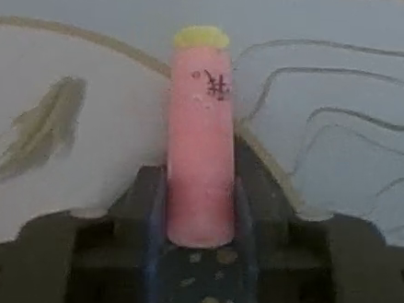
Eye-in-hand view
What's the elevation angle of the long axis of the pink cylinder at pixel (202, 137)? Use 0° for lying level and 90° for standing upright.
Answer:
10 degrees
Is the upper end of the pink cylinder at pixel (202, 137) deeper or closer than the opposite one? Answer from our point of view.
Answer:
deeper
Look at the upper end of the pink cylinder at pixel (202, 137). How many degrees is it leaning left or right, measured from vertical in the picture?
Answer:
right by 1 degree
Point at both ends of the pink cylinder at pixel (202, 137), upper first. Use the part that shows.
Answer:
(203, 27) and (201, 248)
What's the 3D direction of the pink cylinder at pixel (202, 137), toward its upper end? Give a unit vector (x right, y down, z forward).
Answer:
[0.01, -0.82, 0.58]
